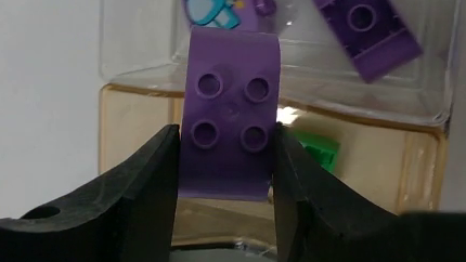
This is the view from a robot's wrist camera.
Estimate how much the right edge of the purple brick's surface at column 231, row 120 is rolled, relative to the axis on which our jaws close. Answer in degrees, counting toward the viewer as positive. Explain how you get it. Normal (right, down, forward): x=0.04, y=0.04, z=-1.00
Line between the fingertips: x=1.00, y=0.01, z=-0.03
Result: -4
